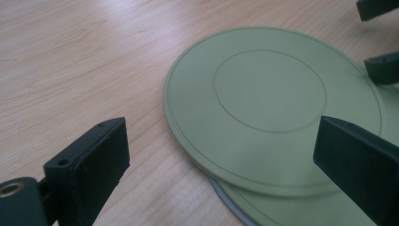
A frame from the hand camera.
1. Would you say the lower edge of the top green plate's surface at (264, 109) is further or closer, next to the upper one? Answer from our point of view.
closer
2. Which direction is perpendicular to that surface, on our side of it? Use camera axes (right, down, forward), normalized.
x=-0.03, y=-0.57, z=-0.82
